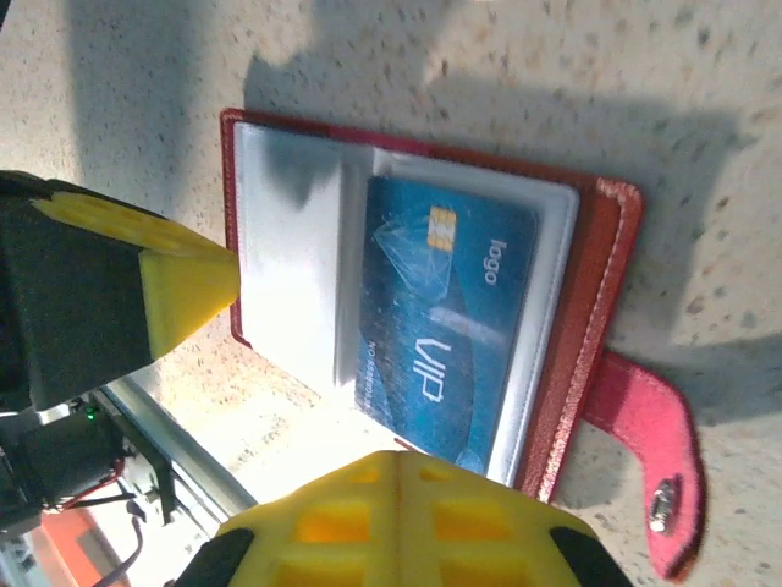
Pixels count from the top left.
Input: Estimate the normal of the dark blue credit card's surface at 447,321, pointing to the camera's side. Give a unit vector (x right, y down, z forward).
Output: x=-0.64, y=0.26, z=-0.72
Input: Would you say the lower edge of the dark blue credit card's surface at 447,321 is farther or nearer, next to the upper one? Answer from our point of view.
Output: farther
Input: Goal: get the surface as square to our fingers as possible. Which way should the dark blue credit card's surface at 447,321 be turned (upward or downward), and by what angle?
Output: turn it downward by 7 degrees
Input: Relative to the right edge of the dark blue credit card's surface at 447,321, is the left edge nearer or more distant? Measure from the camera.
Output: more distant
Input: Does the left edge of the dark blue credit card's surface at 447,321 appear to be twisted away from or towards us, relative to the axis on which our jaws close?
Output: away from us
